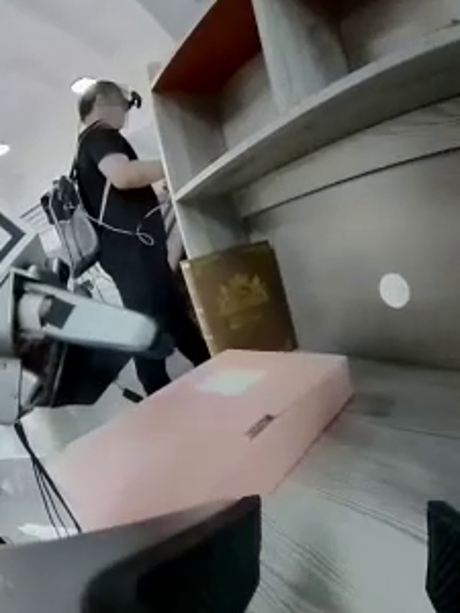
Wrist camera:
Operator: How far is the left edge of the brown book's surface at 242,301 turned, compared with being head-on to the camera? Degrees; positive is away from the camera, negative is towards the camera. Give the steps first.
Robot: Normal (right, down, forward): x=0.38, y=0.03, z=-0.93
Result: -24
